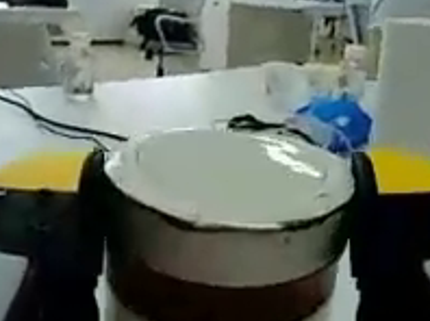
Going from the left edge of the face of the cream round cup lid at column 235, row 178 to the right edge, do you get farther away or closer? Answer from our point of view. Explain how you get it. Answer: Normal (right, down, forward): x=0.07, y=-0.85, z=-0.52
Result: Farther away.
